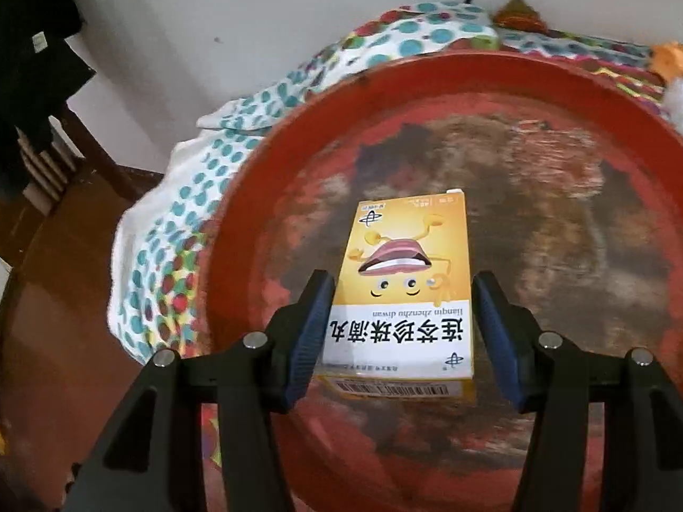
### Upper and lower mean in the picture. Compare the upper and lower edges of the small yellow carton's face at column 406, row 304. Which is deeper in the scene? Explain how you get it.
Normal (right, down, forward): x=-0.32, y=-0.55, z=-0.77
Result: Upper.

